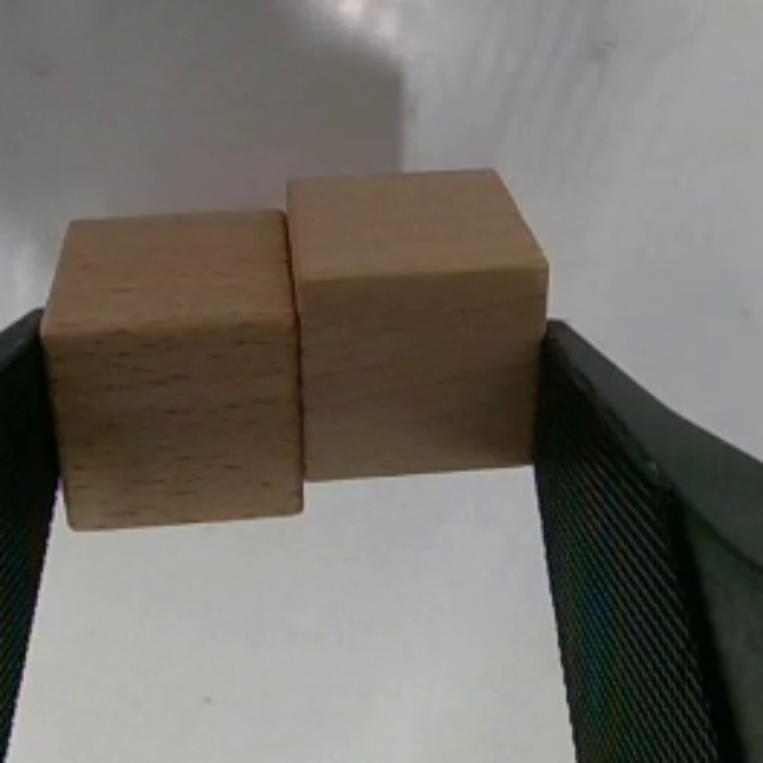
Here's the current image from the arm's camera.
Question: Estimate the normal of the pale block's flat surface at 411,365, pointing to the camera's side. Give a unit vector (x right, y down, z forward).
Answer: x=0.16, y=0.57, z=-0.81

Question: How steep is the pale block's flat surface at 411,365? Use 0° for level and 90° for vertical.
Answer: 6 deg

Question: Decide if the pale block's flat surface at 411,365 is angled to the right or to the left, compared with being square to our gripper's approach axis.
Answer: Right

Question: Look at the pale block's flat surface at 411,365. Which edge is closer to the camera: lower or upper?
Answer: Upper

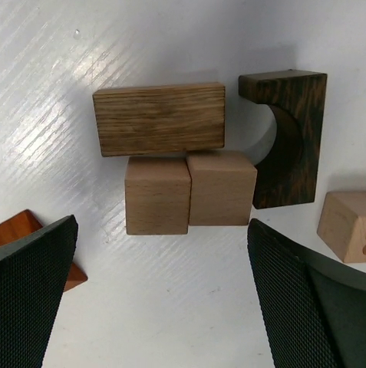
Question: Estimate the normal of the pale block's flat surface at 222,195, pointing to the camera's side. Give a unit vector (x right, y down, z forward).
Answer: x=0.07, y=0.33, z=-0.94

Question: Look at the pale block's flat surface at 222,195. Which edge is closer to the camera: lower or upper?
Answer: Upper

